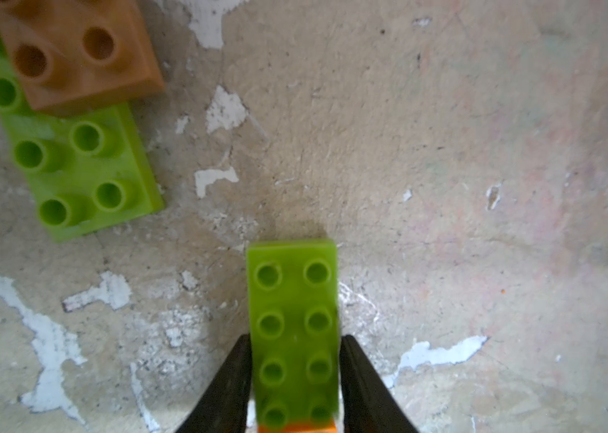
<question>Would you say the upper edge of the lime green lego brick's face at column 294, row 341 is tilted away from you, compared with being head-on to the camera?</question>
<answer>No</answer>
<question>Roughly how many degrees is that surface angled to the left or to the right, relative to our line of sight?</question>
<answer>2° to the right</answer>
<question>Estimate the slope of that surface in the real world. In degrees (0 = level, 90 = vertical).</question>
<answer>5°</answer>
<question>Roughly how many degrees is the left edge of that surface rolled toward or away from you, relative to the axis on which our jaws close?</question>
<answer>3° toward me</answer>
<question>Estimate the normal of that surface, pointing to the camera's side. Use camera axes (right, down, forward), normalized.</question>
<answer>x=0.07, y=0.10, z=-0.99</answer>
